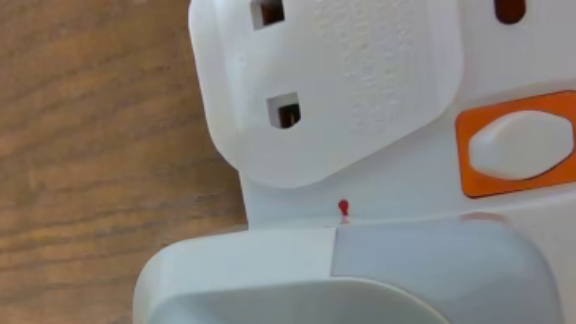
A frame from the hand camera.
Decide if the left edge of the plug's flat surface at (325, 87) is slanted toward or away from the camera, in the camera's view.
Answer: Away
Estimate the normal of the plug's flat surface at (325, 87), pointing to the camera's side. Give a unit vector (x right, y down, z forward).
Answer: x=-0.28, y=0.09, z=-0.96
